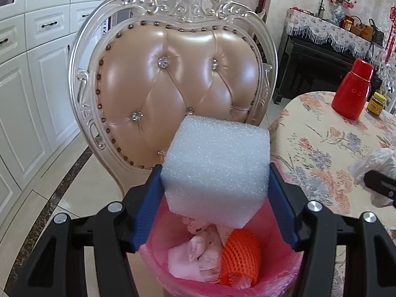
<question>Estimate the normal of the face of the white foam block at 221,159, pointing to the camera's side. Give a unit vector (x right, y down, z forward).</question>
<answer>[0.02, -0.53, -0.85]</answer>
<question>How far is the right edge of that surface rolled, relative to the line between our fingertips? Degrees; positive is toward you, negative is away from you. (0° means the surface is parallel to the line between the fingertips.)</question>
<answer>-4</answer>
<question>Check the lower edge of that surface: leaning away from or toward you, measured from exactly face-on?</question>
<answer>toward me</answer>
